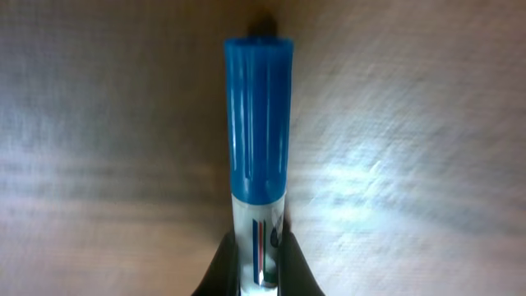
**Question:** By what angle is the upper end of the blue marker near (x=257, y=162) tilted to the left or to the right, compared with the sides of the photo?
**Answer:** 0 degrees

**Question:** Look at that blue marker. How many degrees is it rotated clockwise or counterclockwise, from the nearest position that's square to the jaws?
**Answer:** 0 degrees

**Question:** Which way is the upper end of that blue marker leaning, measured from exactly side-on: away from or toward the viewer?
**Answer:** toward the viewer

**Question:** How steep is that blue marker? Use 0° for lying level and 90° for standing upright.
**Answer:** 6 degrees

